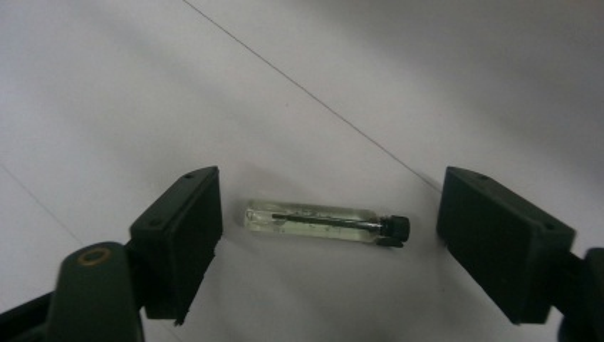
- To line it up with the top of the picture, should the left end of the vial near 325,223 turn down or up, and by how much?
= turn it 6 degrees down
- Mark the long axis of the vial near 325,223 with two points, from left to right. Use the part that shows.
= 245,214 and 409,232
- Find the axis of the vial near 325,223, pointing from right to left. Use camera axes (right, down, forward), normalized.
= (-0.99, -0.09, 0.13)
